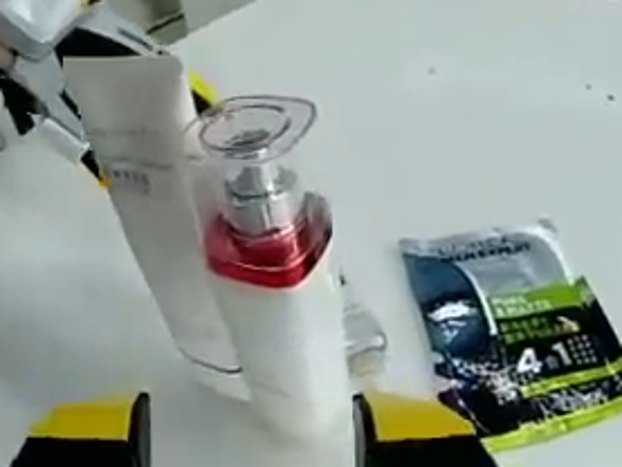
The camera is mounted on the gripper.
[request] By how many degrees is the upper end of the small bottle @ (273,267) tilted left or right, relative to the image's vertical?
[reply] 14° left.
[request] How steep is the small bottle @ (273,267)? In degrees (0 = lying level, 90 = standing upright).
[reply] 82°.
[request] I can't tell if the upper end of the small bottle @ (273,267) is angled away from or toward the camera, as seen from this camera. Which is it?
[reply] Toward the camera.
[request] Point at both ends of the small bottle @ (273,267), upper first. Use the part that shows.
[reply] (231,99) and (314,434)
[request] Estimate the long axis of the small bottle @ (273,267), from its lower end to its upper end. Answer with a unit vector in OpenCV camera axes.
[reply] [-0.16, -0.83, -0.54]
